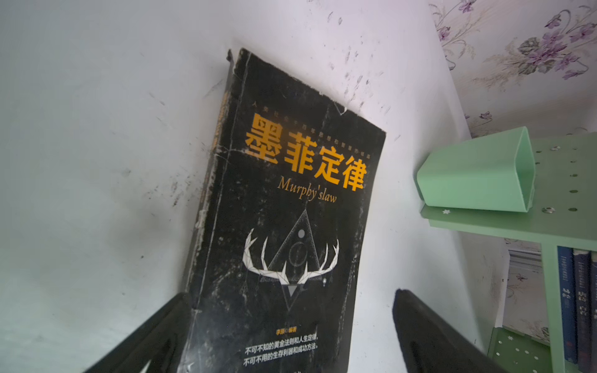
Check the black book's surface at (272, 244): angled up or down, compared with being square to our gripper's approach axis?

up

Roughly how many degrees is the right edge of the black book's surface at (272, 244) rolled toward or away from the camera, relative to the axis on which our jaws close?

34 deg away from the camera

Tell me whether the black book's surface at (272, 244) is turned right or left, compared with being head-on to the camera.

right

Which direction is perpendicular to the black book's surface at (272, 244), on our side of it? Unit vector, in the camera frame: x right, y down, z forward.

[0.58, -0.01, -0.81]

